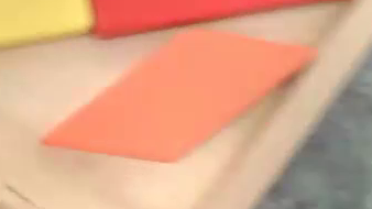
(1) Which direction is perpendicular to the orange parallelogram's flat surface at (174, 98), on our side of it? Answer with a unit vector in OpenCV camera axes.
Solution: [0.25, 0.03, -0.97]
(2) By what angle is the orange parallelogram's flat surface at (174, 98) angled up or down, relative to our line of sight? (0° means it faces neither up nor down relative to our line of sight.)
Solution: 1° down
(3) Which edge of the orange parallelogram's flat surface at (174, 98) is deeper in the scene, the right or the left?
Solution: The right edge
